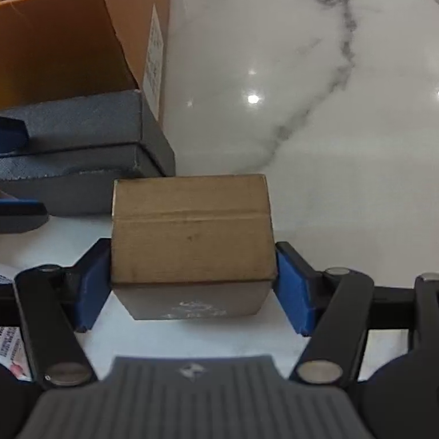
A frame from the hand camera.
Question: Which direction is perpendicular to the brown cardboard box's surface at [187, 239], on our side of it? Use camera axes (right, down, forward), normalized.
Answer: x=0.04, y=-0.37, z=-0.93

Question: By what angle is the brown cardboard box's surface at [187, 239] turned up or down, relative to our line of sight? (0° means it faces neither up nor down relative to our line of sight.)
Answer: 19° up

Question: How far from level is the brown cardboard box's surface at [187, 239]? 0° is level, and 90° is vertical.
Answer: 8°

